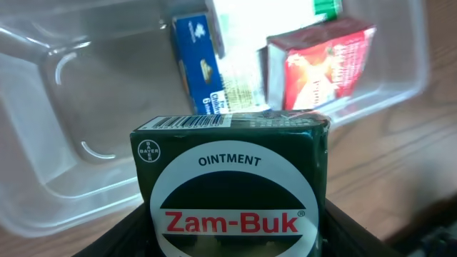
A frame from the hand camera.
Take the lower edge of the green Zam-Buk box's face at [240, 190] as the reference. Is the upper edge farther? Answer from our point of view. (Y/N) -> N
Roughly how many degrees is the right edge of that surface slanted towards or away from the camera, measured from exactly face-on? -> towards by 3 degrees
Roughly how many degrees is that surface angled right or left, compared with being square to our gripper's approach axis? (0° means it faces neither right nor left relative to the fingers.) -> left by 5 degrees
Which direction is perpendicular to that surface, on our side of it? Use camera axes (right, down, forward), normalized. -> [-0.10, 0.20, -0.97]
